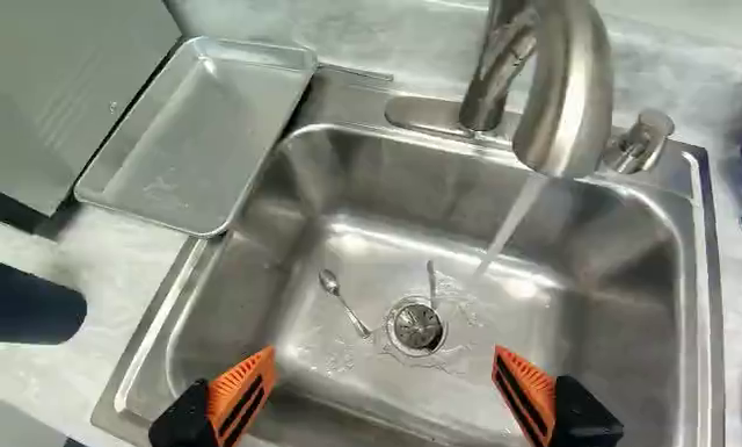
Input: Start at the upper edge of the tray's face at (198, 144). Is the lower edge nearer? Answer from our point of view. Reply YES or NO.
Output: YES
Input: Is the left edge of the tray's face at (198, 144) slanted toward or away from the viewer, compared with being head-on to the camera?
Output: Away from the viewer.
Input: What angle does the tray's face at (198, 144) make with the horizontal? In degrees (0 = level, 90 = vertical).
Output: 0°.
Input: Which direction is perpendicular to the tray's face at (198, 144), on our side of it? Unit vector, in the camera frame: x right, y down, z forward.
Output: (-0.07, -0.51, -0.86)
